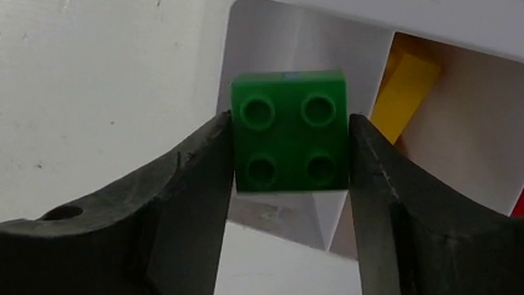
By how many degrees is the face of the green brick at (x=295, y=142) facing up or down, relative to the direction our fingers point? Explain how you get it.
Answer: Normal (right, down, forward): x=-0.02, y=0.33, z=-0.94
Fingers: x=0.06, y=-0.86, z=0.50
Result: 41 degrees up
